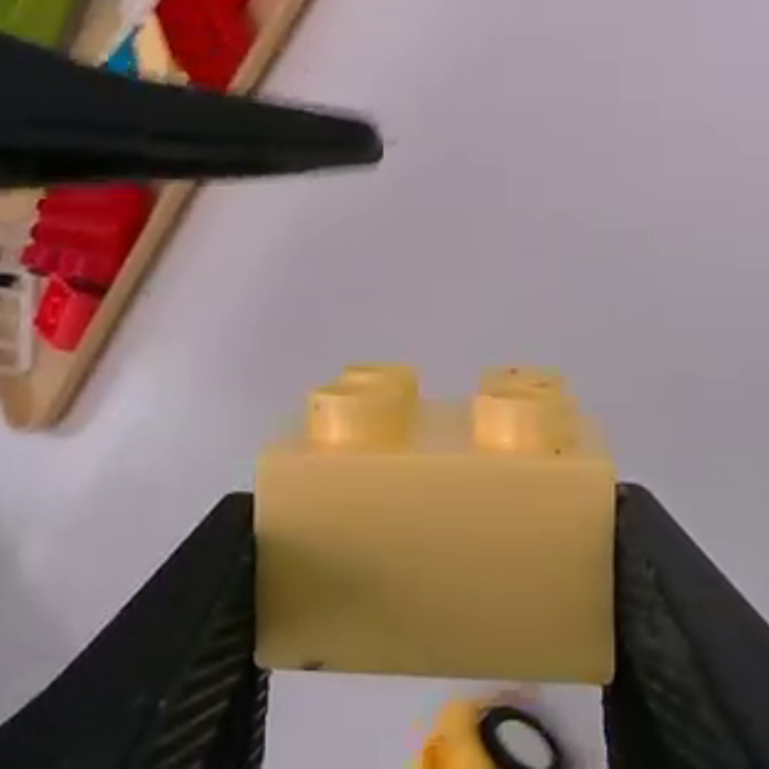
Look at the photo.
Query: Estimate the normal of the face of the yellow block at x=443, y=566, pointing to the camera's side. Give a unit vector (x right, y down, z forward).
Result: x=-0.11, y=0.19, z=-0.98
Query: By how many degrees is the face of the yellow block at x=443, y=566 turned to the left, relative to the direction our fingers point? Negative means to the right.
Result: 3
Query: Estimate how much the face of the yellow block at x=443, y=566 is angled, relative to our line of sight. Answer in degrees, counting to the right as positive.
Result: -3
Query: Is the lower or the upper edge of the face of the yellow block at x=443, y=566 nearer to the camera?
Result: Upper
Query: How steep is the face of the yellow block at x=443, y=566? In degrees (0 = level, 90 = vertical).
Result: 42°
